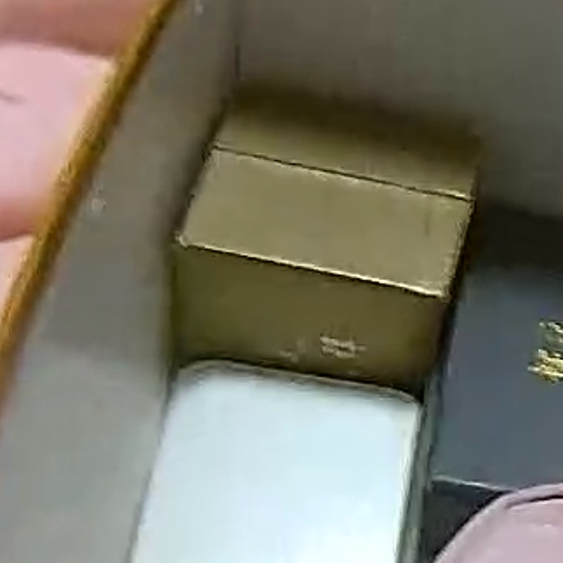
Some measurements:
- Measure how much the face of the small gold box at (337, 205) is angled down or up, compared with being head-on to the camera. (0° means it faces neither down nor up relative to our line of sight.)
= 40 degrees up.
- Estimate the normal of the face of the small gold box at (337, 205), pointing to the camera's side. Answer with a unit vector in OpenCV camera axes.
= x=0.03, y=-0.60, z=-0.80
